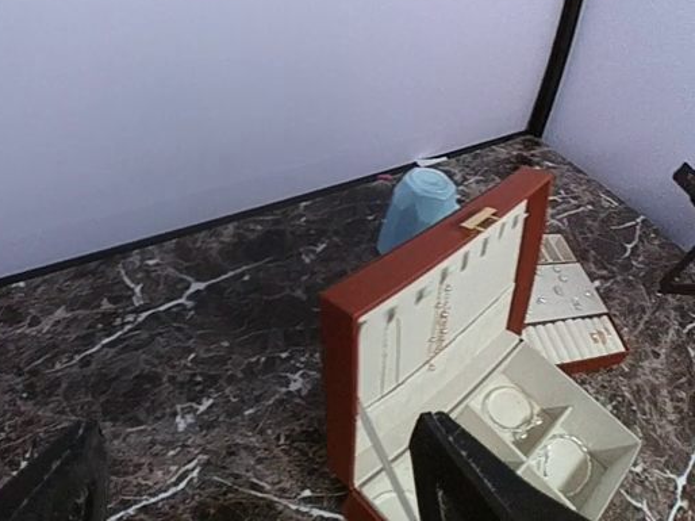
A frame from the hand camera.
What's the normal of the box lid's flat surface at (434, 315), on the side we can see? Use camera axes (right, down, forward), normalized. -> x=0.69, y=0.38, z=-0.62
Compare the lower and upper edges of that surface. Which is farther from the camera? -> lower
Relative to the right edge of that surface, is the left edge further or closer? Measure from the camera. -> closer
